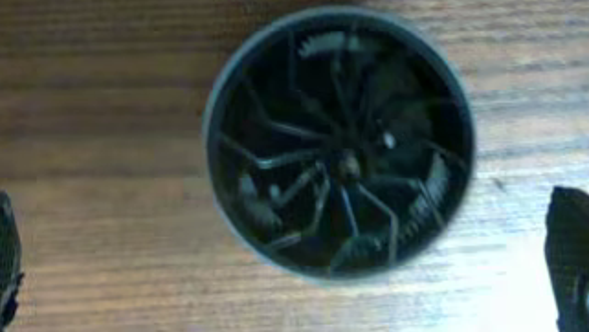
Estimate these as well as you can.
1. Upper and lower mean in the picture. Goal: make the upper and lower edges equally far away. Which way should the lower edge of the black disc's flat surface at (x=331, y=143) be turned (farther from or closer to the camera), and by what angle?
turn it 8 deg closer to the camera
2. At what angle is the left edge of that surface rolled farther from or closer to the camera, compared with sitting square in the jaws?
2 deg farther
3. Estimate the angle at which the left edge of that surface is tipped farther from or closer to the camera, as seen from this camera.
4 deg closer
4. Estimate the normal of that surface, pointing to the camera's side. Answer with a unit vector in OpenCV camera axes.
x=0.01, y=0.17, z=-0.99
